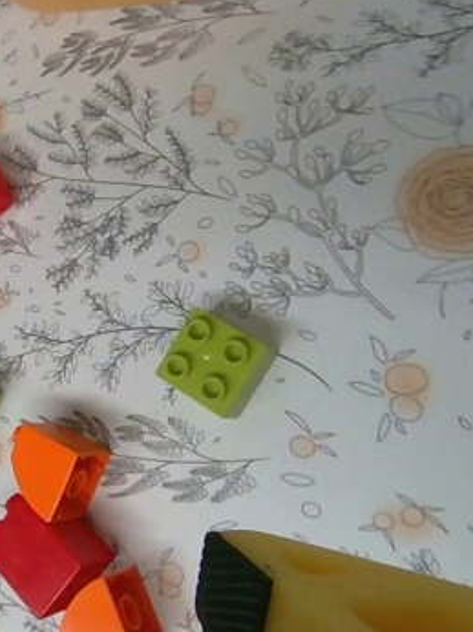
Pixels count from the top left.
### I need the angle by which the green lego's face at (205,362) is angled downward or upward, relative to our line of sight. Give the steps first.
Normal (right, down, forward): [-0.29, -0.12, -0.95]
Result: 4 degrees upward

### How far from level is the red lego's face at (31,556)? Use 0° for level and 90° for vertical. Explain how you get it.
Normal (right, down, forward): [-0.28, -0.13, -0.95]
Up: [-0.28, -0.12, -0.95]
Result: 0 degrees

